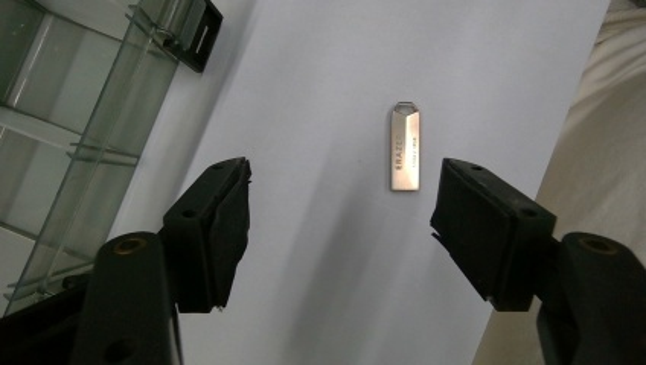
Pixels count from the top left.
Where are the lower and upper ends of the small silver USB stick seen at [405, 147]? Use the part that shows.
[403, 191] and [408, 102]

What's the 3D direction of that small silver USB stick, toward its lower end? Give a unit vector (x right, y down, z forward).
[-0.06, 1.00, -0.01]

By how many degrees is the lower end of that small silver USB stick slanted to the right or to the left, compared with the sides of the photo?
to the left by 3 deg

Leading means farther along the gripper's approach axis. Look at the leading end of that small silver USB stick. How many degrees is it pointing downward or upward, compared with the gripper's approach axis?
upward by 72 deg

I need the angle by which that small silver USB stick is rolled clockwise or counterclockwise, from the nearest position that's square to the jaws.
clockwise by 4 deg

